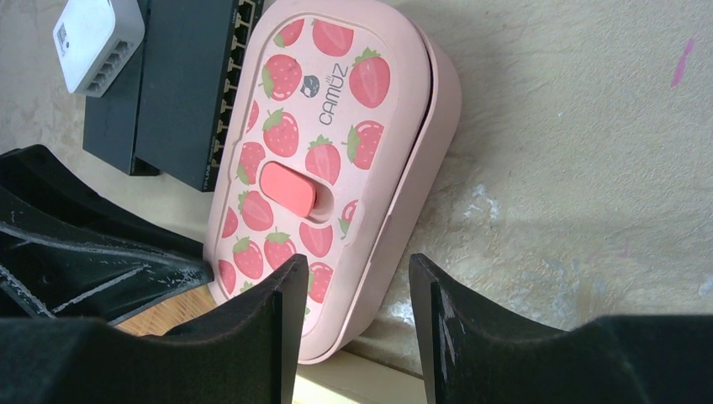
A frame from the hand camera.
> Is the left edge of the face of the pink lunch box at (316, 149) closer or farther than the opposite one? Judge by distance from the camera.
farther
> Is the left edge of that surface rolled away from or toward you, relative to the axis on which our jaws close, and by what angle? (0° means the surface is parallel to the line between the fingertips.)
away by 31 degrees
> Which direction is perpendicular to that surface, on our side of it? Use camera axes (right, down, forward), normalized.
(-0.52, 0.10, -0.85)
